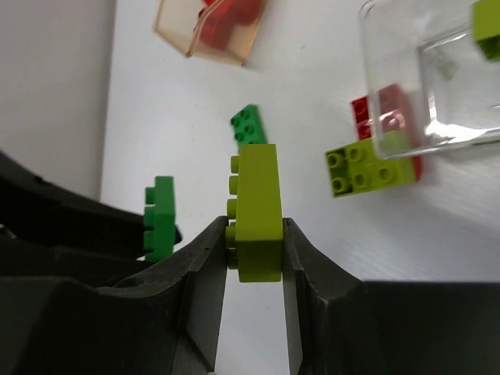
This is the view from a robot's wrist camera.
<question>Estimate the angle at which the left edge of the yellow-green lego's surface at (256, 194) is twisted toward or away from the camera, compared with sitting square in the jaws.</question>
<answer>3° toward the camera</answer>
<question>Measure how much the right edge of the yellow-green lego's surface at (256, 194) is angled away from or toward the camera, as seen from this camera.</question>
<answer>2° away from the camera</answer>
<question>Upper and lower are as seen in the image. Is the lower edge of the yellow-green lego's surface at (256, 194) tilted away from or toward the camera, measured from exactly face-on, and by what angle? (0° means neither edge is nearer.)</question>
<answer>44° toward the camera</answer>
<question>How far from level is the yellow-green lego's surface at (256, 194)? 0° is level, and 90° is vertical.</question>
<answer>65°</answer>
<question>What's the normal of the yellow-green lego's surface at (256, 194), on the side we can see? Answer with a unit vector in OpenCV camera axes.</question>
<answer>(0.00, -0.71, -0.71)</answer>
